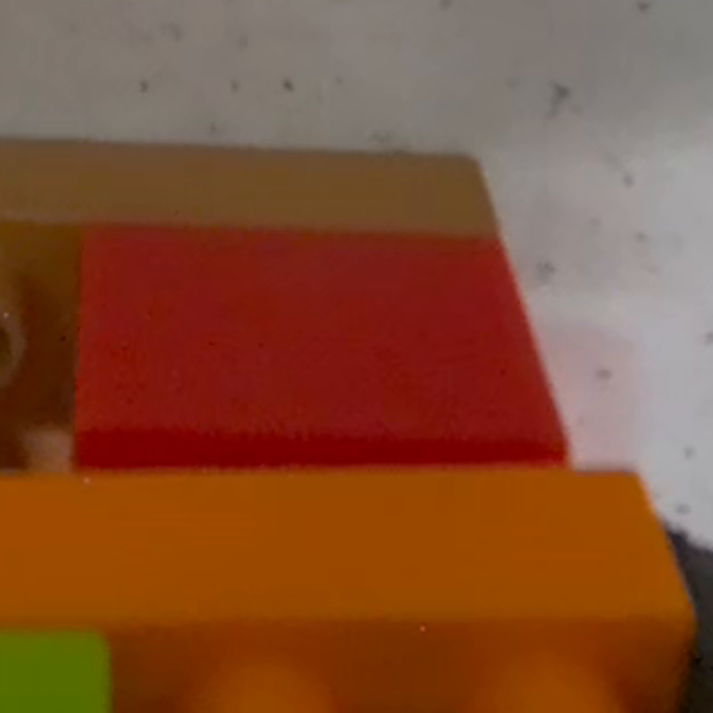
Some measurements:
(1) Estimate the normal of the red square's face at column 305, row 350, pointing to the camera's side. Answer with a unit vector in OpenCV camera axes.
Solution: x=0.10, y=-0.73, z=-0.67
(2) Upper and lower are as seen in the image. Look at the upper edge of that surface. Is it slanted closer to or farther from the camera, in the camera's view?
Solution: farther from the camera
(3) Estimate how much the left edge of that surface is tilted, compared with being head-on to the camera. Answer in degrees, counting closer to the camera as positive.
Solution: 7
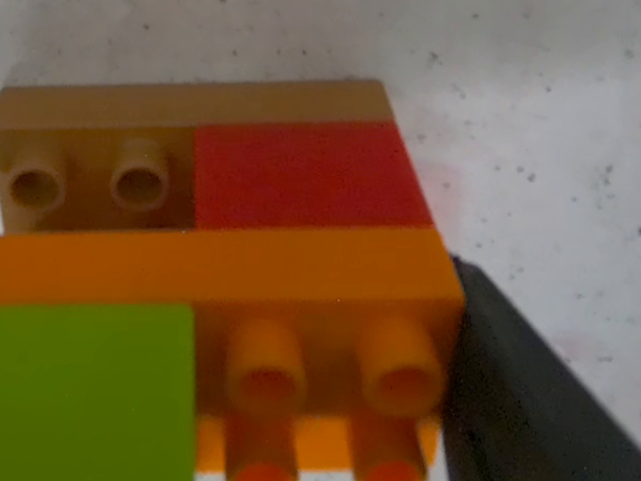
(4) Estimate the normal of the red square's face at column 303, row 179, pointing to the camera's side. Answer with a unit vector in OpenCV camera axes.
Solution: x=0.15, y=-0.57, z=-0.81
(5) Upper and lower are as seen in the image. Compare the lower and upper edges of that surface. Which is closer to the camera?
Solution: the lower edge
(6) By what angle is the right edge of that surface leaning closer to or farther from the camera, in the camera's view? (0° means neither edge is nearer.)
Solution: farther from the camera by 10 deg
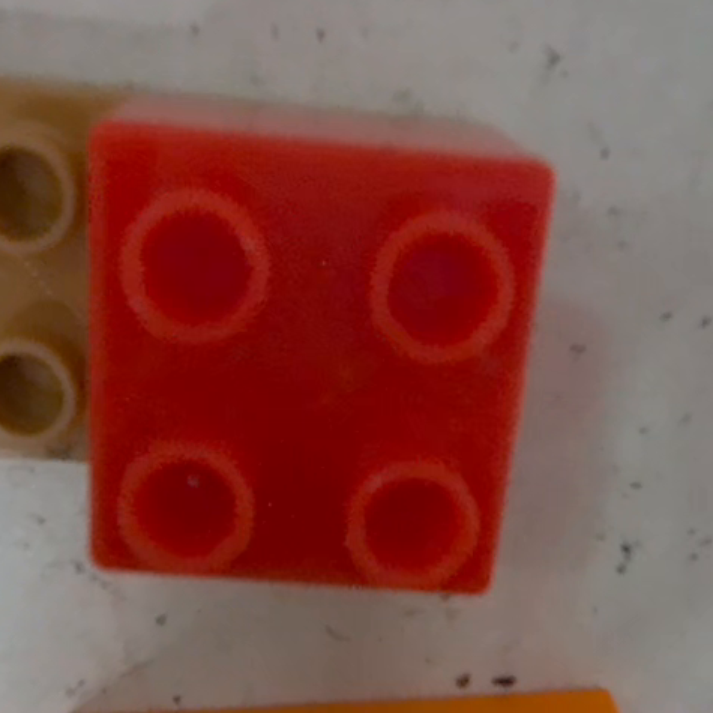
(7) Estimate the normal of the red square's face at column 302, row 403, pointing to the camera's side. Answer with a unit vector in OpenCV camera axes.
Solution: x=0.07, y=0.24, z=-0.97
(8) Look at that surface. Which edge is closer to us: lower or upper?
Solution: the upper edge
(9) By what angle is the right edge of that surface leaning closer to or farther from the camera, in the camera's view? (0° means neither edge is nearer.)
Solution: farther from the camera by 1 deg
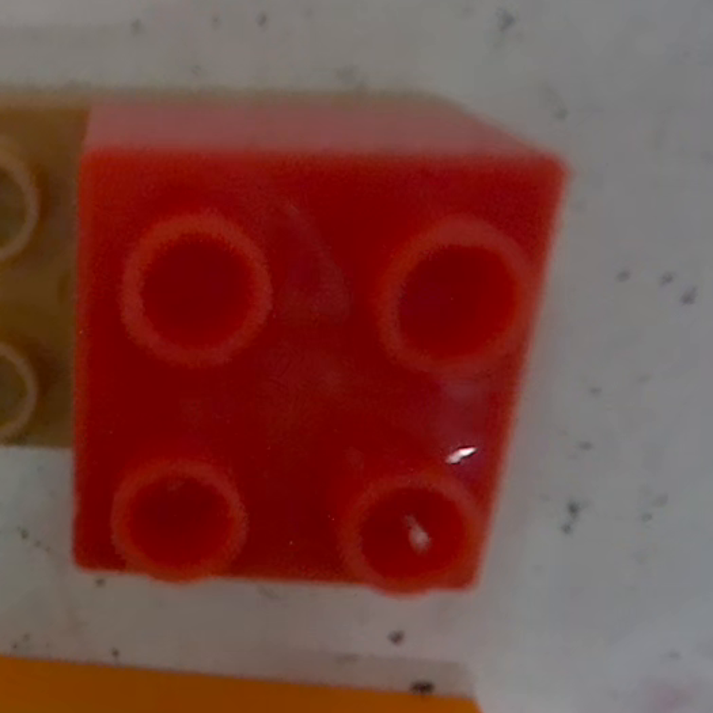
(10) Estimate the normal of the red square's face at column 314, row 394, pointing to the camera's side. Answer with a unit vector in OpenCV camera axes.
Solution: x=0.20, y=0.31, z=-0.93
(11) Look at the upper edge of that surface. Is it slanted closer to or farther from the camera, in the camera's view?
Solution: closer to the camera
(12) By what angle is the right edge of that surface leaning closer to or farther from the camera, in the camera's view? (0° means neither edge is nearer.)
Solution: farther from the camera by 10 deg
